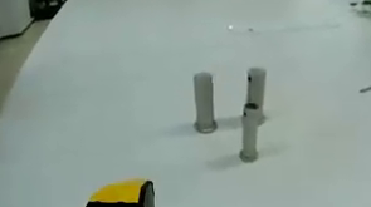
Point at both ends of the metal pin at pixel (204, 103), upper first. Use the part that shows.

(203, 73) and (206, 133)

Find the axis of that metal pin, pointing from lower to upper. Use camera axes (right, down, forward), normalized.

[-0.07, -0.83, -0.55]

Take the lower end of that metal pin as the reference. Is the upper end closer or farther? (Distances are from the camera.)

closer

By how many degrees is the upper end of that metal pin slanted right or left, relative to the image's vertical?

left by 3 degrees

